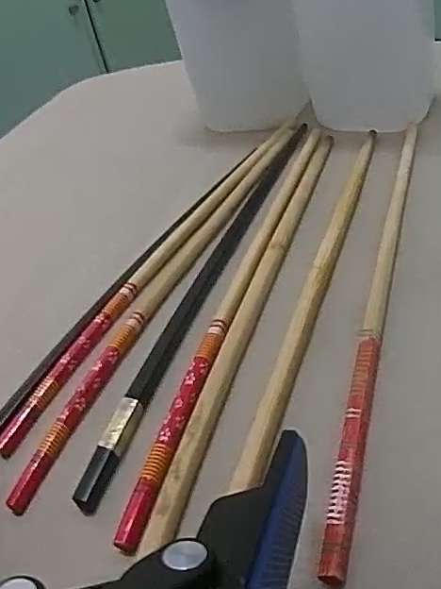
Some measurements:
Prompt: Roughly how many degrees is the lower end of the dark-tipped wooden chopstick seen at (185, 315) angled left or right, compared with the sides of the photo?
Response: 30 degrees left

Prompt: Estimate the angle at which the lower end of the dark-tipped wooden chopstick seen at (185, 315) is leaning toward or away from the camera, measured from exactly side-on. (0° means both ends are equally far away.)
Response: 45 degrees toward

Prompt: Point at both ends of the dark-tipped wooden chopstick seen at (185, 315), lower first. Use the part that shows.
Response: (81, 510) and (305, 126)

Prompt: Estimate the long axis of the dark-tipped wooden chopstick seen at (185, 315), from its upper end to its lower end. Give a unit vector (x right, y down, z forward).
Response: (-0.37, 0.65, -0.66)

